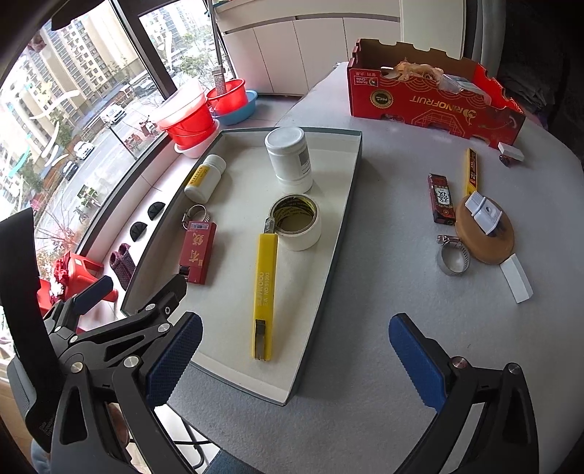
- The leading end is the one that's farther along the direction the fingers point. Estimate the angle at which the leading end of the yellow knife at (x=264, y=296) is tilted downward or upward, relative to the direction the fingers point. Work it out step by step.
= Ends: upper (x=269, y=232); lower (x=261, y=360)
Axis, lower to upper (right, down, forward): [0.07, -0.98, 0.21]
Fingers: [0.01, -0.20, 0.98]
Result: up by 66°
